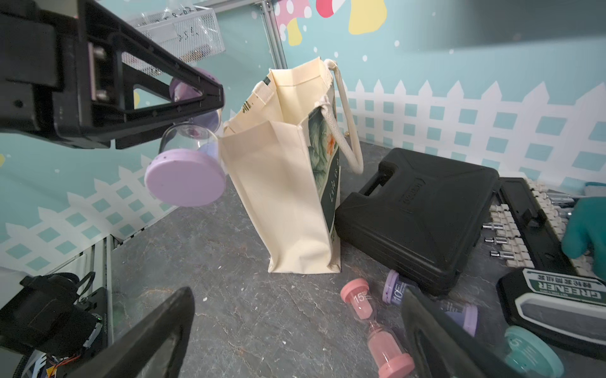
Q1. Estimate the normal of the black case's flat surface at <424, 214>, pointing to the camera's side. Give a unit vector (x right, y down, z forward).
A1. [-0.23, -0.75, -0.62]

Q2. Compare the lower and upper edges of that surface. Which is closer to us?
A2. lower

